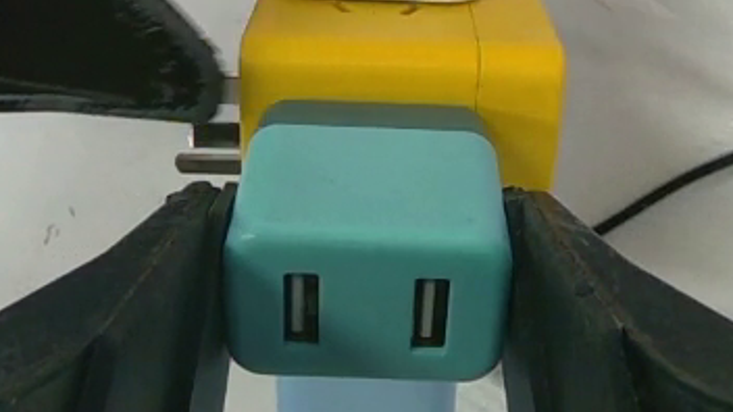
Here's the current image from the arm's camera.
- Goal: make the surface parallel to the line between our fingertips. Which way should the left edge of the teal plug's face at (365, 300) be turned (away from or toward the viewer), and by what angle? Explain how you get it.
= Normal (right, down, forward): x=-0.01, y=0.38, z=-0.93
Line between the fingertips: x=1.00, y=0.00, z=-0.01
Result: 0°.
